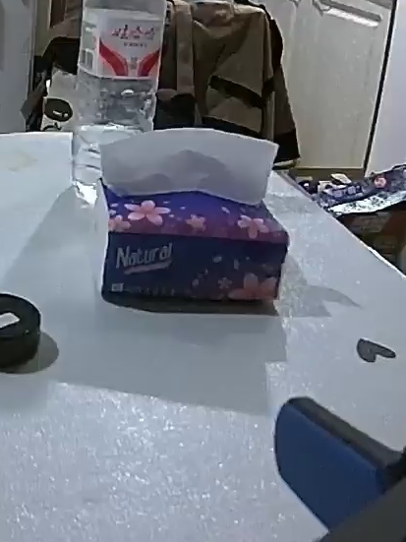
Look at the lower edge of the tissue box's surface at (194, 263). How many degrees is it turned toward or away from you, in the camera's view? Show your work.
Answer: Normal (right, down, forward): (0.19, 0.42, -0.89)
Result: 25° away
